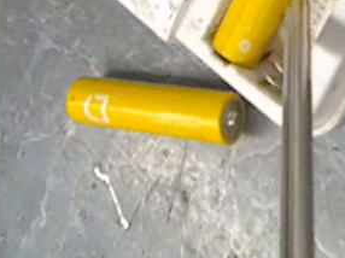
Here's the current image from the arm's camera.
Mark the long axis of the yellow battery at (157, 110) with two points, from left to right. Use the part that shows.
(68, 98) and (244, 121)
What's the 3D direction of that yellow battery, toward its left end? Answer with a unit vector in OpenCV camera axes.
x=-0.81, y=-0.12, z=0.57
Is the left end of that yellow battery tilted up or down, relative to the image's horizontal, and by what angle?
8 deg up.
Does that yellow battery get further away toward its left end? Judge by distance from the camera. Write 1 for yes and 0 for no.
1
